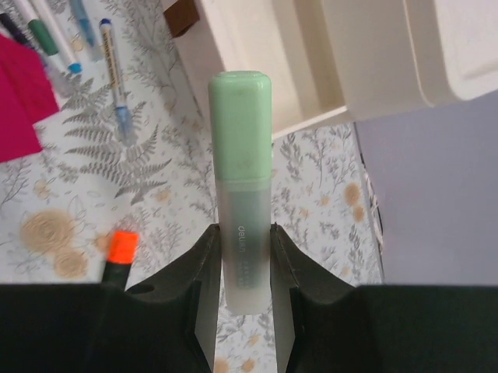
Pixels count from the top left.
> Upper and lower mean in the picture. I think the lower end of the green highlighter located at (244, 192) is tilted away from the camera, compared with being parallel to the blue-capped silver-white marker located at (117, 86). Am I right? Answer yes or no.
Yes.
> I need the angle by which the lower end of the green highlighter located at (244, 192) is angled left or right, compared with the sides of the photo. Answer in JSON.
{"direction": "right", "degrees": 1}
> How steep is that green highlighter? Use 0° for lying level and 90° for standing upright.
16 degrees.
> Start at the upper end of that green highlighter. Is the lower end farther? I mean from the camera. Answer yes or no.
Yes.
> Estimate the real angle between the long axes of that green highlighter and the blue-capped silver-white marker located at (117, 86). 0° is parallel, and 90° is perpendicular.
15 degrees.
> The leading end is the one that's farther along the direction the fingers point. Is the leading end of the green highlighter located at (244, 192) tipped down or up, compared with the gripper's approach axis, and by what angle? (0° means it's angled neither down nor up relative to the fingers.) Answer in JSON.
{"direction": "up", "degrees": 63}
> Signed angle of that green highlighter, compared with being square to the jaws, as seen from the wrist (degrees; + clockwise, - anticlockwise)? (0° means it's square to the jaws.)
-1
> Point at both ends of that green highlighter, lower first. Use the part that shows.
(246, 313) and (241, 71)
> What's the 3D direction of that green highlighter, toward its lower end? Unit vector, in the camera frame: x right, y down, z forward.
x=0.02, y=0.93, z=0.37
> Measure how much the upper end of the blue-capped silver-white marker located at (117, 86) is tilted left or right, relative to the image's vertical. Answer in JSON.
{"direction": "left", "degrees": 11}
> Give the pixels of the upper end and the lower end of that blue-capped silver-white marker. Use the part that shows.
(103, 19) and (129, 145)
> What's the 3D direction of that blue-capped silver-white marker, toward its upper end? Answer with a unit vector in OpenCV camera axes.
x=-0.15, y=-0.98, z=-0.15
